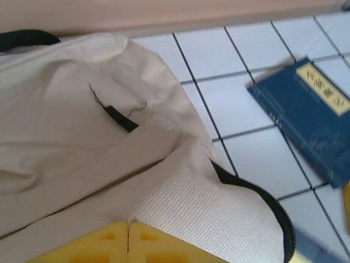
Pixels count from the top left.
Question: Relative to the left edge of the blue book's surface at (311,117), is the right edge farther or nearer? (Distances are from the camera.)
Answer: Farther.

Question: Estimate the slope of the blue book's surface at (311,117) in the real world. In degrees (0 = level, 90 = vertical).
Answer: 8 degrees.

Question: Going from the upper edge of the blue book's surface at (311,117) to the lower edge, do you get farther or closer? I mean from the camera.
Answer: Closer.

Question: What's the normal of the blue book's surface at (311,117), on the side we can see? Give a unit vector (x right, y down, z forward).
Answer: (0.16, -0.42, -0.89)

